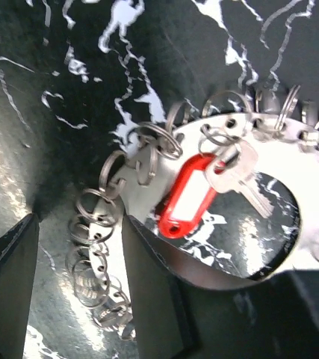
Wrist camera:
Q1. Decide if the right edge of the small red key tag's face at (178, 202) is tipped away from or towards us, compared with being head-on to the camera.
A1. Away

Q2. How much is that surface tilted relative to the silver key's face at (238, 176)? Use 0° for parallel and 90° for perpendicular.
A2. 13 degrees

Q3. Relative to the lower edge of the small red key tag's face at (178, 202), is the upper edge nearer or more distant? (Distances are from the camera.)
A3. Nearer

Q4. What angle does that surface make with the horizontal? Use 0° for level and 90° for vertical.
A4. 8 degrees

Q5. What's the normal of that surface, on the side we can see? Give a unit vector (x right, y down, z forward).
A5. [0.34, 0.47, -0.81]

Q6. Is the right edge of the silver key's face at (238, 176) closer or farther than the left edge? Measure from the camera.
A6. Farther

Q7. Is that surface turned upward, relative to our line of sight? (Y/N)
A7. N

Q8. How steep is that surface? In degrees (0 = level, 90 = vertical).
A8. 18 degrees

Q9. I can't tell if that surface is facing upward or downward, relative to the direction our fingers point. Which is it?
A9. Up

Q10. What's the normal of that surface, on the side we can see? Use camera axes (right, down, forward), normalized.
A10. [0.50, 0.30, -0.81]

